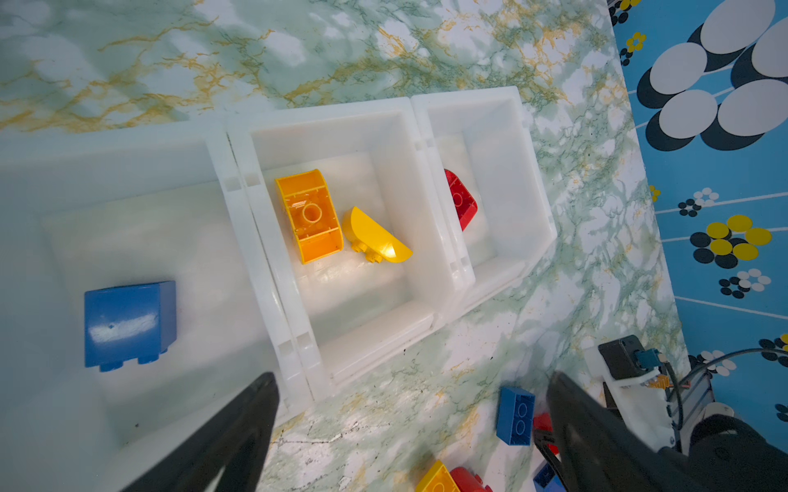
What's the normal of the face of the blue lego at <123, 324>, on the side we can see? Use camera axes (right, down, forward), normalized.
[0.39, -0.05, -0.92]
